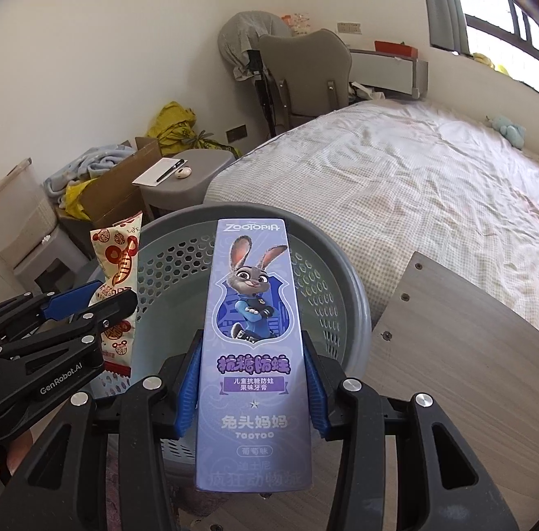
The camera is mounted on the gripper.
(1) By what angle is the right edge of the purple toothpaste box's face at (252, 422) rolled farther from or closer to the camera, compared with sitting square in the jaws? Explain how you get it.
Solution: Normal (right, down, forward): x=0.07, y=-0.70, z=-0.71
Line between the fingertips: x=1.00, y=0.00, z=0.07
Result: farther by 1°
